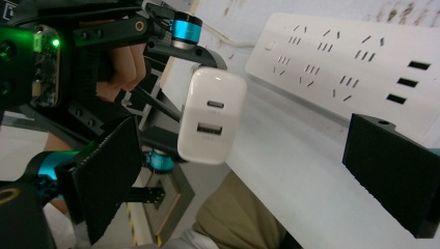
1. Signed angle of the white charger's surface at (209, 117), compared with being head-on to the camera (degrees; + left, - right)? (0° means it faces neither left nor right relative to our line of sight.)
3
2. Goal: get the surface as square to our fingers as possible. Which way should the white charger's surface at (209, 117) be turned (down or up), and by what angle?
turn it up by 1°
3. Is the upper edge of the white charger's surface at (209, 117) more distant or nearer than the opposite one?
nearer
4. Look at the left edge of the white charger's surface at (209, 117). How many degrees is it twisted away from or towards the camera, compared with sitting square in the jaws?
0°
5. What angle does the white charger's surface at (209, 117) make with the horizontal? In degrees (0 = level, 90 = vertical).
59°
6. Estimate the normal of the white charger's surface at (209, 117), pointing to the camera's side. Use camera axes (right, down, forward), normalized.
[0.00, 0.32, -0.95]
